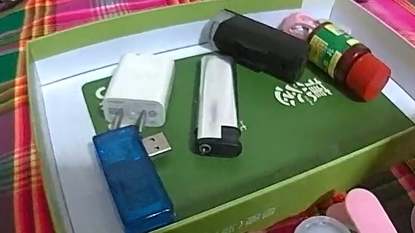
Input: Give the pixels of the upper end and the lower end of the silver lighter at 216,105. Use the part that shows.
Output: 215,54 and 217,157
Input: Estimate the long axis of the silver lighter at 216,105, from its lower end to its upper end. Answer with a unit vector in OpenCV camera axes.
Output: (0.00, -0.68, 0.74)
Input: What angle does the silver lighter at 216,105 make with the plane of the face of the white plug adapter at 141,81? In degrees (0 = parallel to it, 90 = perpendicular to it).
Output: 3 degrees.
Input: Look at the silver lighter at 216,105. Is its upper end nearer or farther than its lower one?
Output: Farther.
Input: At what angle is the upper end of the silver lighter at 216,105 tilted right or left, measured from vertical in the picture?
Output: 1 degree left.
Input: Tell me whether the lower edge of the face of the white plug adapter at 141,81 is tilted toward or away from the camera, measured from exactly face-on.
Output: Toward the camera.
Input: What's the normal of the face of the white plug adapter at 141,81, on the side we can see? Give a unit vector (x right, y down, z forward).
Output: (0.10, -0.70, -0.71)
